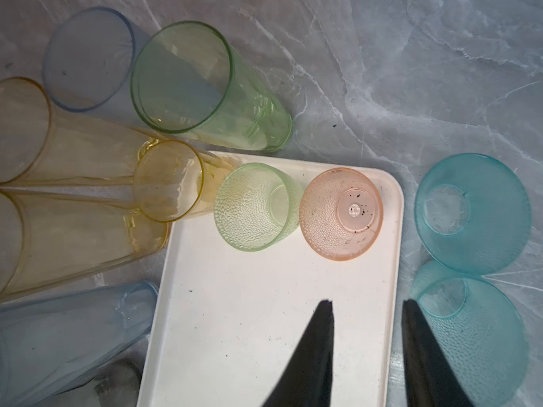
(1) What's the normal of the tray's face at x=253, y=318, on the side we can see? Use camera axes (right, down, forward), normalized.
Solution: (-0.45, -0.02, -0.89)
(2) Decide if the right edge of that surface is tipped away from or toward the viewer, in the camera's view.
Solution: toward
